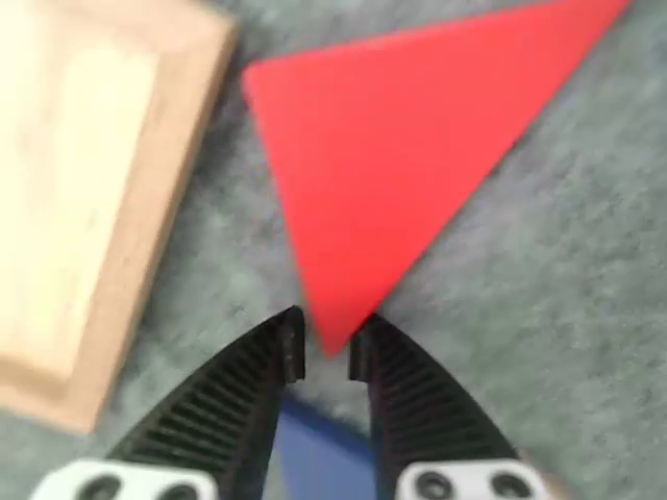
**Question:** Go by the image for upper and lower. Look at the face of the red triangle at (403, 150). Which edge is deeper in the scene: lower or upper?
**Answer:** lower

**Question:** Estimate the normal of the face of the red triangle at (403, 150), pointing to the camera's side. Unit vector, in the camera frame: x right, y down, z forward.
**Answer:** x=-0.02, y=0.45, z=-0.89

